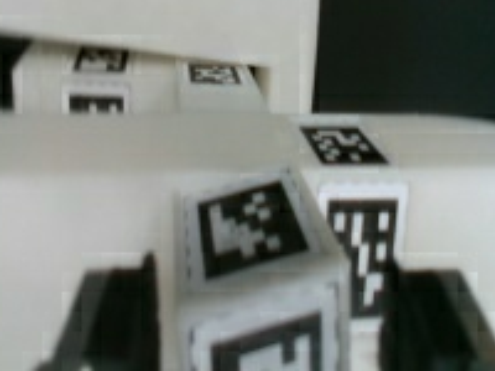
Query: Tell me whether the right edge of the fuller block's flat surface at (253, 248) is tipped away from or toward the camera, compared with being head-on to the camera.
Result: toward the camera
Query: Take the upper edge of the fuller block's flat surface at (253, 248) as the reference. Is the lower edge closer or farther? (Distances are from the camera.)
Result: closer
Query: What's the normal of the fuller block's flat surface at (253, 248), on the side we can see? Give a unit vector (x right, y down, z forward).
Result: (-0.10, -0.91, -0.39)
